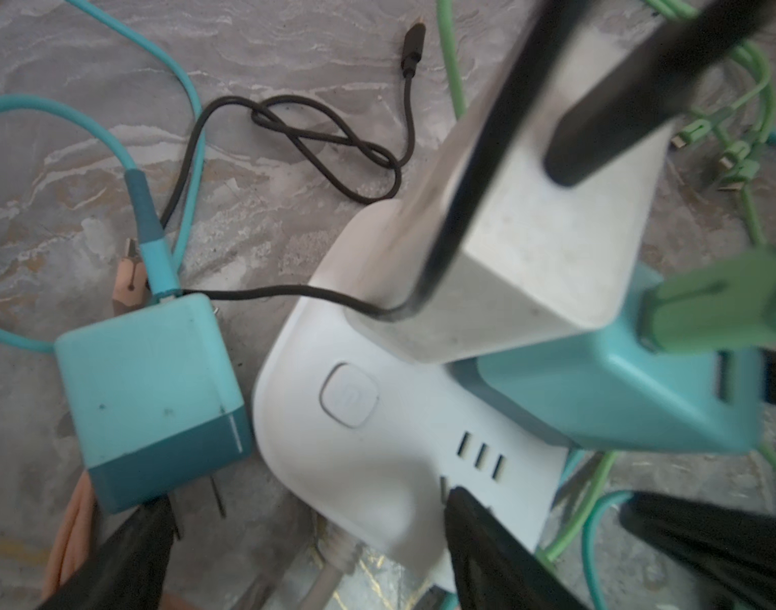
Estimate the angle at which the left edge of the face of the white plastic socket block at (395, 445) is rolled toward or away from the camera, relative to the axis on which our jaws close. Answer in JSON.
{"direction": "toward", "degrees": 9}
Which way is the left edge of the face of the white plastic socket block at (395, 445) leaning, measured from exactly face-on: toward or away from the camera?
toward
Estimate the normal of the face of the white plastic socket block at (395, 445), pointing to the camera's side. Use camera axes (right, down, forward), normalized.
(0.38, -0.21, -0.90)
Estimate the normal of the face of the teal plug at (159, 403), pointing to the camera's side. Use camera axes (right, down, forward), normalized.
(0.44, -0.12, -0.89)
